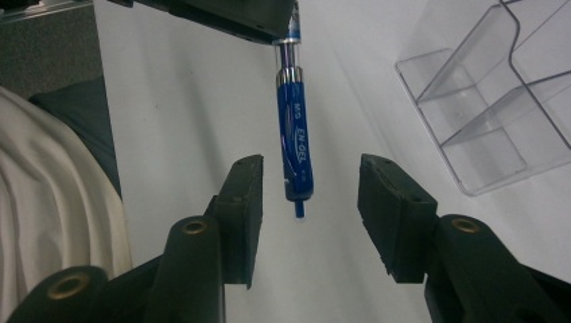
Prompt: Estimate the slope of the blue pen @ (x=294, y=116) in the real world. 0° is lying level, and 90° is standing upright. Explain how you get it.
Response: Ends: upper (x=284, y=3); lower (x=302, y=218)
Axis, lower to upper (right, down, forward): (-0.09, -0.98, -0.18)
Up: (0.00, -0.33, -0.94)
Result: 30°.

